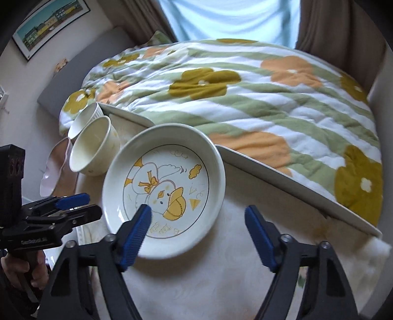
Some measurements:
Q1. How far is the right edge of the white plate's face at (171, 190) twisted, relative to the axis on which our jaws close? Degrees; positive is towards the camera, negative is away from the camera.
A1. 16

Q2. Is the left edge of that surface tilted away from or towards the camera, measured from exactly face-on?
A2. away from the camera

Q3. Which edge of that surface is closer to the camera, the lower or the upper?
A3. the lower edge

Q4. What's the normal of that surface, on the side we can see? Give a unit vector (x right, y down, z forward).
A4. (-0.28, -0.42, -0.86)

